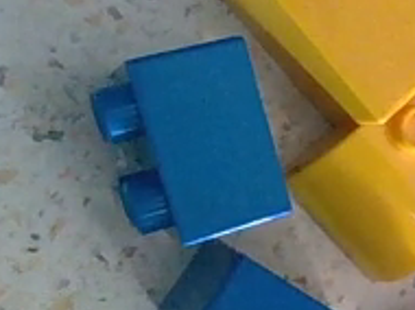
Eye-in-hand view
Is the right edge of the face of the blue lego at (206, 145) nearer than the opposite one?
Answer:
no
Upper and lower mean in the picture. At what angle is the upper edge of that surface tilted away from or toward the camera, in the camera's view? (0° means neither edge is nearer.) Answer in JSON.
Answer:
{"direction": "none", "degrees": 0}
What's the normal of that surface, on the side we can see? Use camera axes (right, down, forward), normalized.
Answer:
x=0.15, y=0.02, z=-0.99
